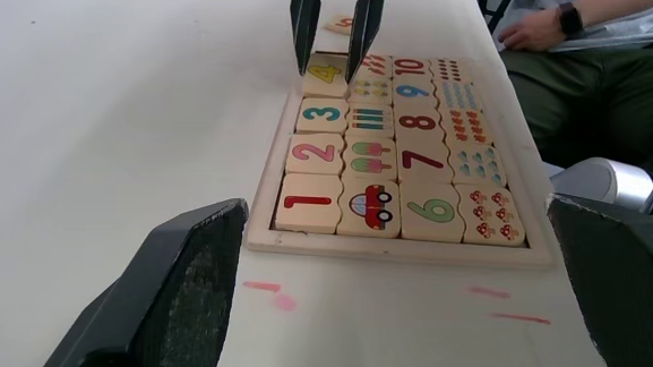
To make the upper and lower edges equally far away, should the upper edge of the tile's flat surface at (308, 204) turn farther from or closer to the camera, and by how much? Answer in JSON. {"turn": "closer", "degrees": 49}
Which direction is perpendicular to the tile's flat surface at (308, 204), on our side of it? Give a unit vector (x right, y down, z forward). [0.01, -0.78, -0.62]
